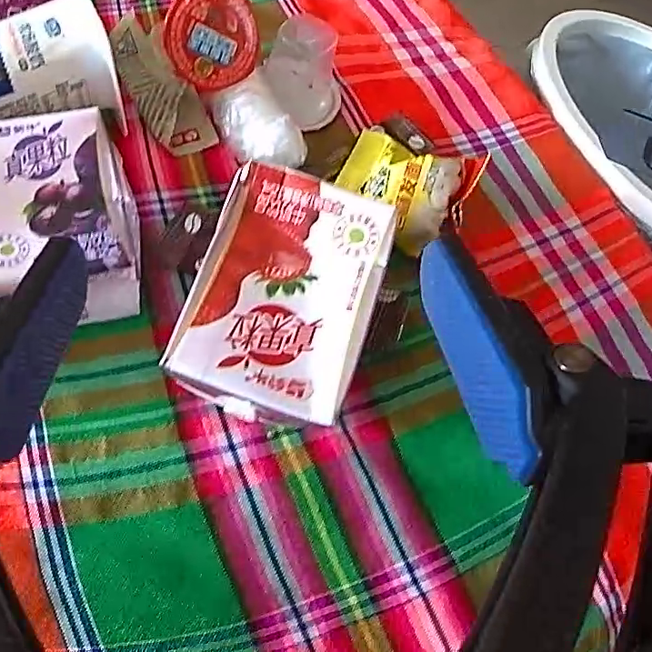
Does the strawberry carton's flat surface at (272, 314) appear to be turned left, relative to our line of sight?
no

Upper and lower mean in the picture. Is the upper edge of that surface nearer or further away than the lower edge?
further away

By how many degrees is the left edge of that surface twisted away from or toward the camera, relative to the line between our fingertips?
toward the camera by 5°

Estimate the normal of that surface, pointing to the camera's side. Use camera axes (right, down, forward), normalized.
x=0.22, y=-0.27, z=-0.94

